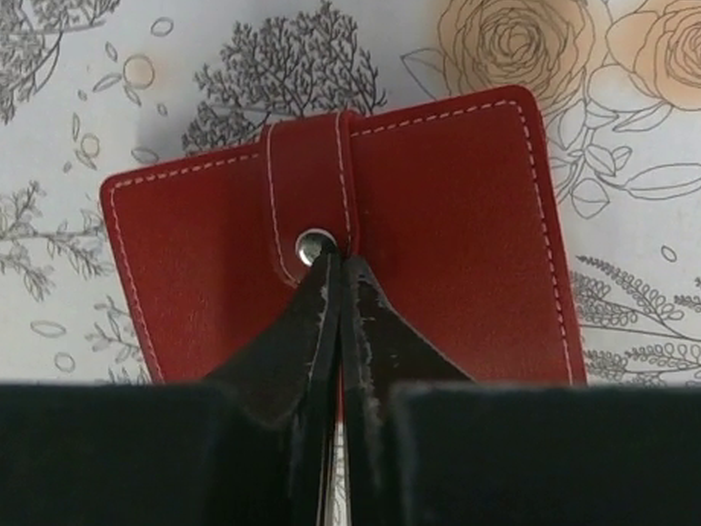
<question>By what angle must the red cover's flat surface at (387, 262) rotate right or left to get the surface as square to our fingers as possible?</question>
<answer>Turn it 9° right.</answer>
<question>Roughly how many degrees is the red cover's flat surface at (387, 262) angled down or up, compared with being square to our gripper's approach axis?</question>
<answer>44° up.</answer>
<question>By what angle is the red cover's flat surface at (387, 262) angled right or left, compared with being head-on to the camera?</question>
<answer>4° left.</answer>
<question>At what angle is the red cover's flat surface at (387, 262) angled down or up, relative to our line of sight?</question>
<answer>13° down.</answer>
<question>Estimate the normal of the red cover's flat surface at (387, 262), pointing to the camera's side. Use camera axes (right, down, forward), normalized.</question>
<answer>x=-0.12, y=0.22, z=-0.97</answer>
